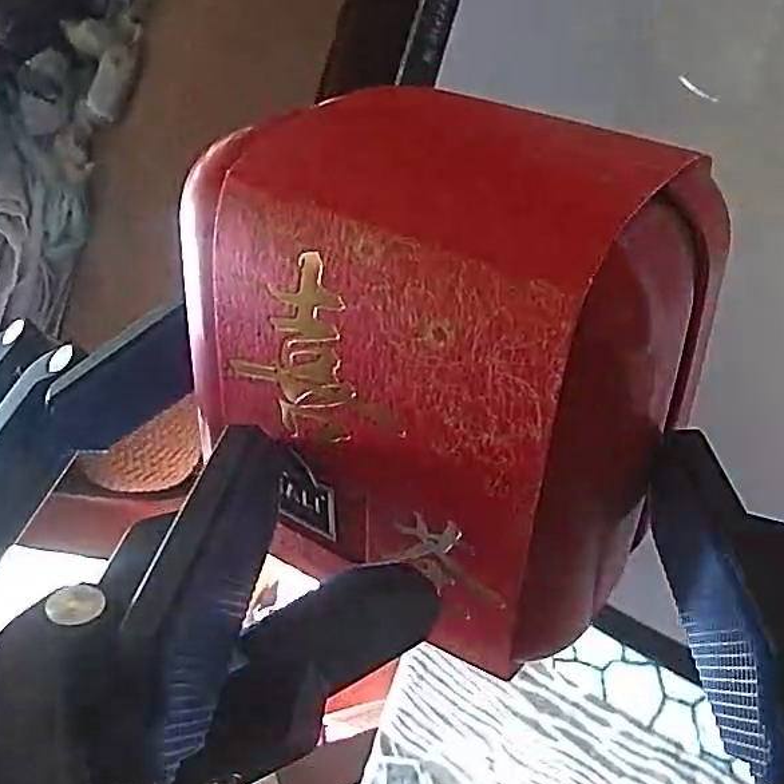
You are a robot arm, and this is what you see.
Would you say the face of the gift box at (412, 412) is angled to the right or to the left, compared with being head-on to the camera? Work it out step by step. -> Normal (right, down, forward): (-0.54, 0.37, -0.76)
Result: left
